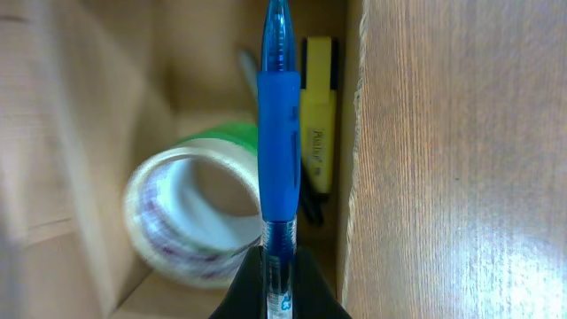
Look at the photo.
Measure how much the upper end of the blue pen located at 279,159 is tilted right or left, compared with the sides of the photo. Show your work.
Ends: upper 281,0; lower 276,318
Result: 1 deg right.
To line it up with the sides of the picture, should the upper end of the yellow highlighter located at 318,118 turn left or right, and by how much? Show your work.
Ends: upper 319,37; lower 318,194
Result: 0 deg.
